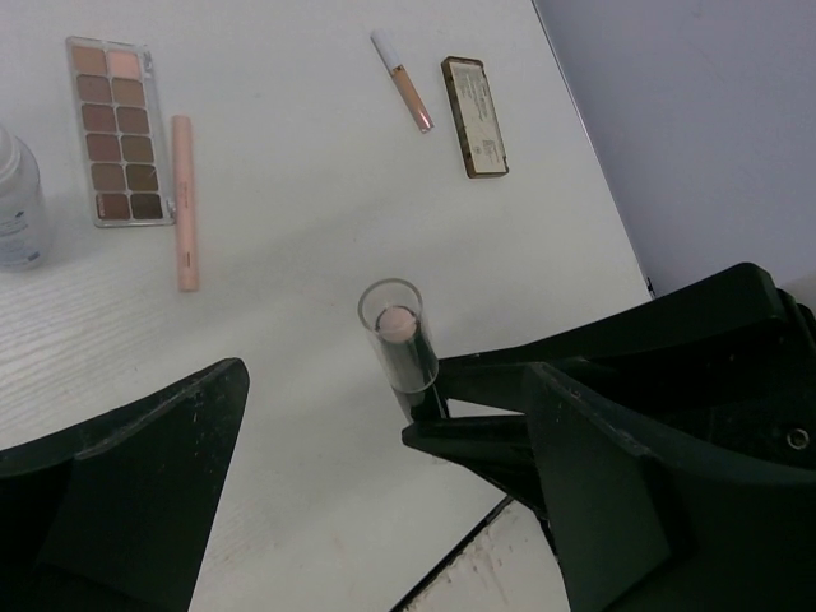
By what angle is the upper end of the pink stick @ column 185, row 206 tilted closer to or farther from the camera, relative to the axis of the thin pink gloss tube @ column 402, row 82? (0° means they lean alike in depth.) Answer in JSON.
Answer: {"direction": "farther", "degrees": 7}
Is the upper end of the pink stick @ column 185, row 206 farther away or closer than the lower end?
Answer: farther away
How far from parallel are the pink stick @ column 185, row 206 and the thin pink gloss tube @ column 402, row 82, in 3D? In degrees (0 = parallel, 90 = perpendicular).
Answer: 31°
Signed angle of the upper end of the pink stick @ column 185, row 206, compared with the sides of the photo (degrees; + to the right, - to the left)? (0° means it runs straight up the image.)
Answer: -2
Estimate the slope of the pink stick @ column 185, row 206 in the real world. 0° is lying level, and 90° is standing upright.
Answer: 0°
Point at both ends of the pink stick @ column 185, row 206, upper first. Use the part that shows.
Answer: column 182, row 115 and column 189, row 291
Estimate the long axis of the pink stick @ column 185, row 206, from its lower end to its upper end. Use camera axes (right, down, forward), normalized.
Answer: [-0.09, -0.99, 0.11]
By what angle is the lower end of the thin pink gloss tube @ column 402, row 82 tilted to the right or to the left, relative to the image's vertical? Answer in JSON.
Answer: {"direction": "right", "degrees": 29}
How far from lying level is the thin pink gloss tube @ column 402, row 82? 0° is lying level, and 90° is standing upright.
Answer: 0°
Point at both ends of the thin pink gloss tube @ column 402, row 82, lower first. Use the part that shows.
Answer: column 429, row 130 and column 374, row 31
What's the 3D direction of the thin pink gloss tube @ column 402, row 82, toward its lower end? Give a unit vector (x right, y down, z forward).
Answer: [0.50, 0.85, 0.18]
